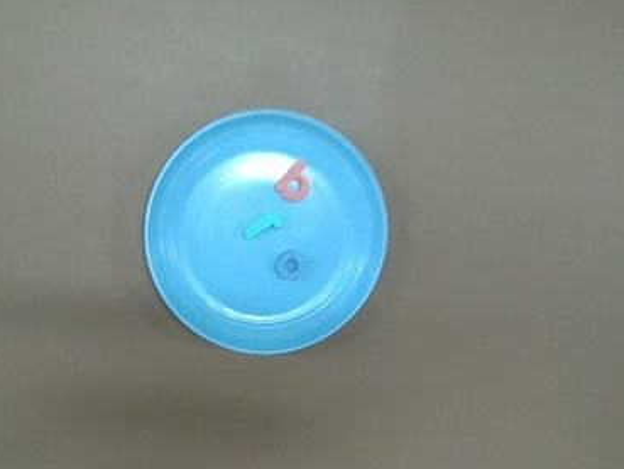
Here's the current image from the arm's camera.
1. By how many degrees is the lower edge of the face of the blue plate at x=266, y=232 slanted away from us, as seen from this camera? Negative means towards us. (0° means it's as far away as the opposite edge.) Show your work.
Normal (right, down, forward): [0.18, 0.07, -0.98]
Result: 4
